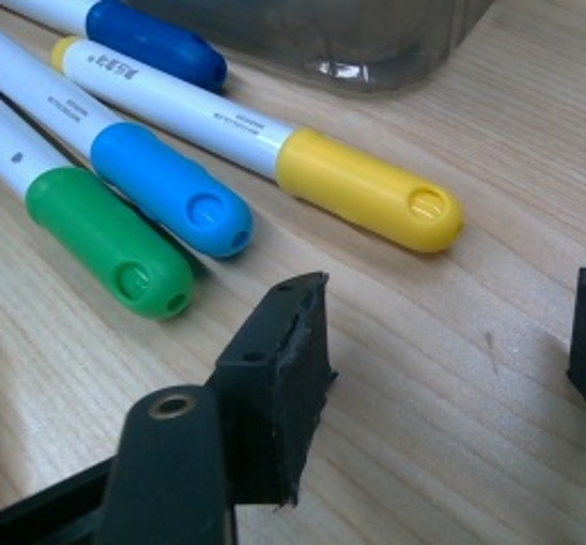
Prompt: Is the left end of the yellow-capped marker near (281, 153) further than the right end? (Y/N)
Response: Y

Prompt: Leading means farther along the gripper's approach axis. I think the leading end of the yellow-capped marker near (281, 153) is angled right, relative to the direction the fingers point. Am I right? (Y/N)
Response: N

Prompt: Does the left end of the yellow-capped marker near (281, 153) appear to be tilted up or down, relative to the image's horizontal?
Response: Up

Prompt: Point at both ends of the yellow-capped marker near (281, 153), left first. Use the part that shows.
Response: (53, 53) and (459, 232)

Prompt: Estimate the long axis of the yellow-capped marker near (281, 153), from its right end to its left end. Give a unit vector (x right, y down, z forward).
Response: x=-0.78, y=-0.42, z=0.46

